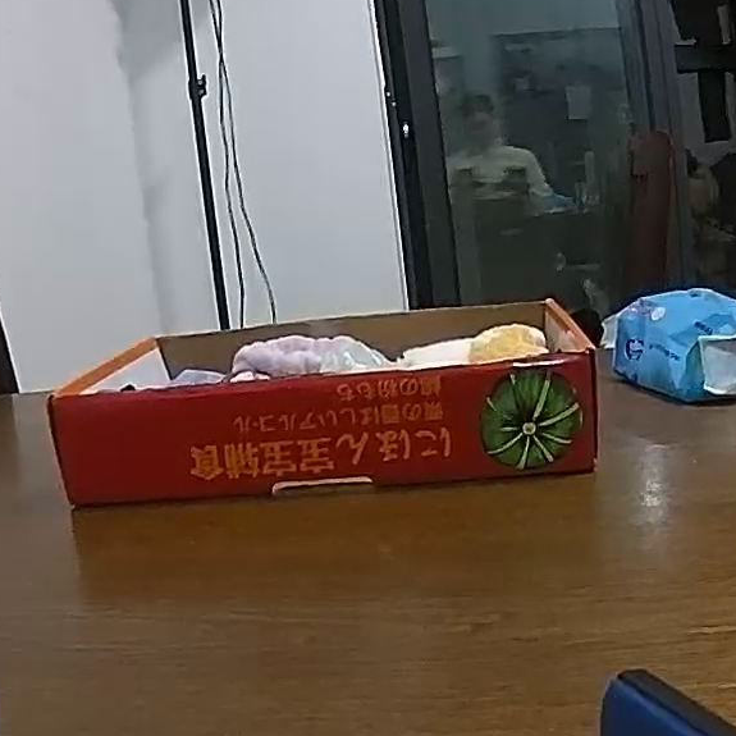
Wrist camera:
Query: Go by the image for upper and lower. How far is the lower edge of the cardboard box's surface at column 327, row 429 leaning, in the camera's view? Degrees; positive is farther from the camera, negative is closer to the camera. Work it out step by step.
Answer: Normal (right, down, forward): [-0.07, 0.22, -0.97]
Result: 17
